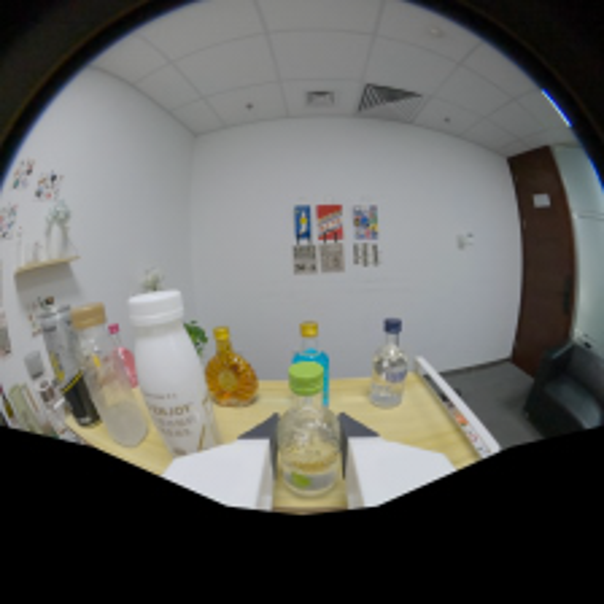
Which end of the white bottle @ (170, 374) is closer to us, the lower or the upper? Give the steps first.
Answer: Ends: upper (155, 292); lower (195, 452)
Axis, lower to upper (right, down, forward): [-0.10, -0.99, -0.08]
Result: the upper end
